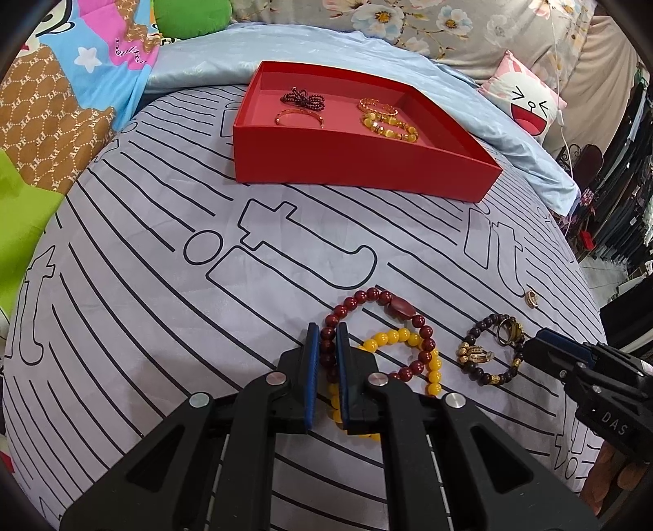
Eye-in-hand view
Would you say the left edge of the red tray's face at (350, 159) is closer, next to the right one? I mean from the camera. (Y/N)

Y

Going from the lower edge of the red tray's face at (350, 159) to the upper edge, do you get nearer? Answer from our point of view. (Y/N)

Y

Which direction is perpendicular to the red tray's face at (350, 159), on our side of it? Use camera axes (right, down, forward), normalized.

x=0.13, y=0.85, z=-0.50

